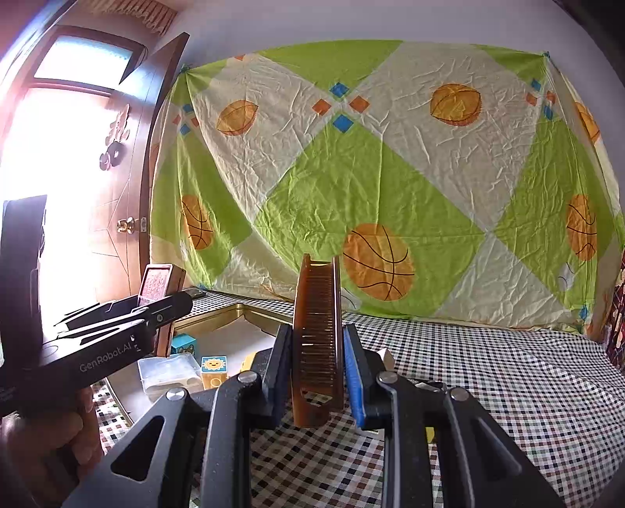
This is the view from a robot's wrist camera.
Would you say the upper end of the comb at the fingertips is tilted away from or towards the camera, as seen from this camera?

away

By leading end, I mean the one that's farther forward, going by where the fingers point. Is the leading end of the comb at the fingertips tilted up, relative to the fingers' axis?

yes

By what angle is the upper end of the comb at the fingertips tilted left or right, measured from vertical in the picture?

0 deg

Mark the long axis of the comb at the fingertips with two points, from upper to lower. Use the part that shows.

317,254 and 316,428

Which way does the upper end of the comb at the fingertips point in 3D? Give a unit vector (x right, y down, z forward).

x=0.01, y=-0.75, z=0.66

